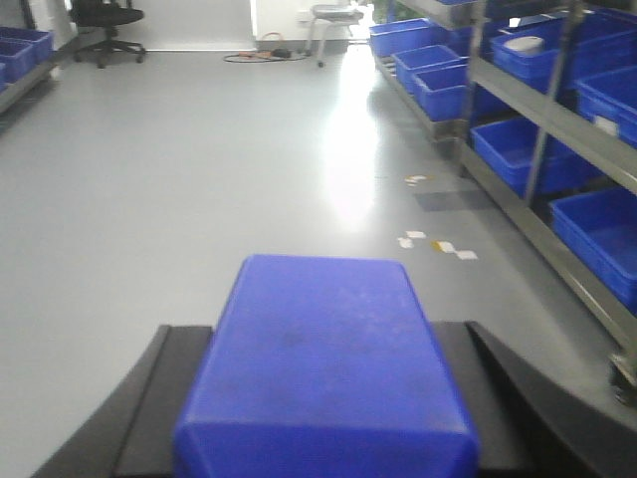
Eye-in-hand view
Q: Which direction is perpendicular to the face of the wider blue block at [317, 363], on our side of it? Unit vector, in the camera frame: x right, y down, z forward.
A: (0.03, -0.89, -0.45)
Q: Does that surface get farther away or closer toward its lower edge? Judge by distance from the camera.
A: closer
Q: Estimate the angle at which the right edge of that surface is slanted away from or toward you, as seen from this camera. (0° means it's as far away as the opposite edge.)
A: away by 2°
